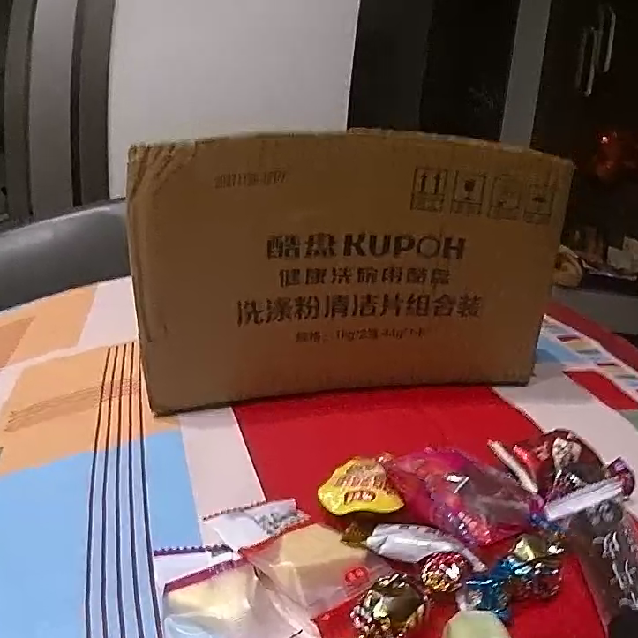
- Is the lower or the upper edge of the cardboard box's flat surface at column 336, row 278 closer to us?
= upper
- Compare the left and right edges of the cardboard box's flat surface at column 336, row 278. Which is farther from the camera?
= right
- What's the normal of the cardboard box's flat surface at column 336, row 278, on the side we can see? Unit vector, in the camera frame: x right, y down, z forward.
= [0.17, 0.33, -0.93]
